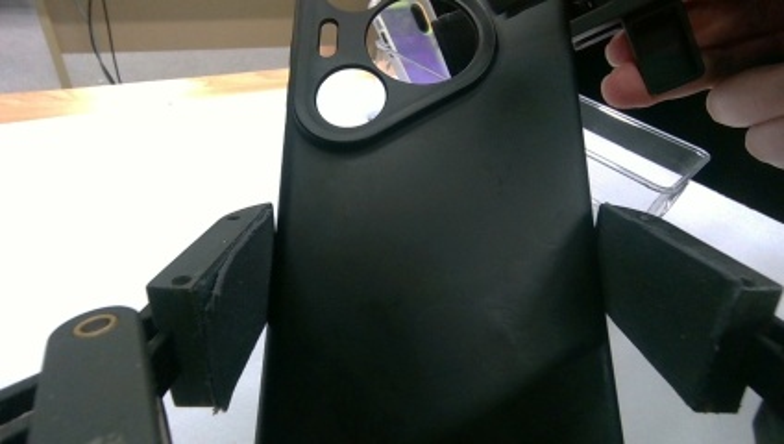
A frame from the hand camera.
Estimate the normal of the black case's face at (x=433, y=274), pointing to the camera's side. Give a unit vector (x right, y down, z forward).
x=-0.06, y=-0.22, z=-0.97
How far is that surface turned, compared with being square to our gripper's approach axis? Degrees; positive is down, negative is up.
-30
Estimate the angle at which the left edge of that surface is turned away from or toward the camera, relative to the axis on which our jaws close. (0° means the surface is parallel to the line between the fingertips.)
Away from the camera by 3 degrees
